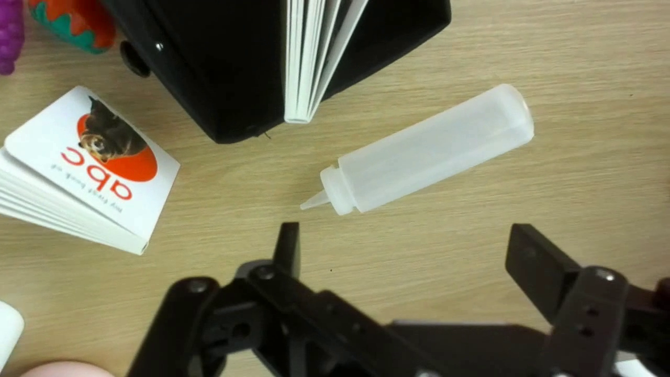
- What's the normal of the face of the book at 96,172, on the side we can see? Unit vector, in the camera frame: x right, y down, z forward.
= [0.79, -0.56, -0.25]
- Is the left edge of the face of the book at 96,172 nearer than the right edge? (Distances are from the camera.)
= Yes
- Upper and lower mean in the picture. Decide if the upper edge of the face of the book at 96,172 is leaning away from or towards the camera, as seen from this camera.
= Away
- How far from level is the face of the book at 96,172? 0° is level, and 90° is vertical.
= 89°
